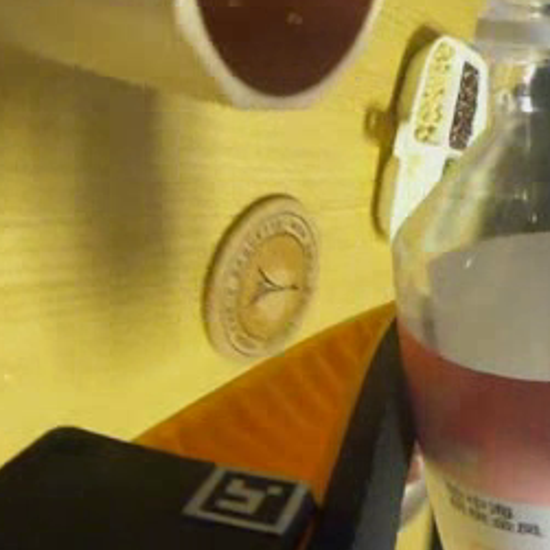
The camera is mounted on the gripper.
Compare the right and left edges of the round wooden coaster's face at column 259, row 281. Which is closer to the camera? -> Left.
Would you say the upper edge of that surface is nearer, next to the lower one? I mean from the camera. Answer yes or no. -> Yes.
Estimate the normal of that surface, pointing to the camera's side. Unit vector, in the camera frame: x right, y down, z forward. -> x=0.82, y=0.18, z=-0.55
